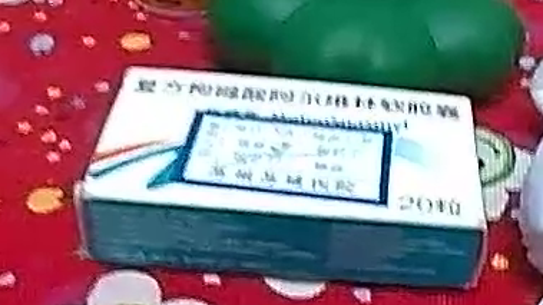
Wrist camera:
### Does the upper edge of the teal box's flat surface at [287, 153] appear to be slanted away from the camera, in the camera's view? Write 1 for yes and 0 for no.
1

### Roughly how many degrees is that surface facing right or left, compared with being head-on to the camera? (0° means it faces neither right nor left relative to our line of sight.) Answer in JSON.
{"direction": "right", "degrees": 4}

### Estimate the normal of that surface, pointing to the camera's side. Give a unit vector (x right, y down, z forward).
x=0.03, y=-0.79, z=-0.61

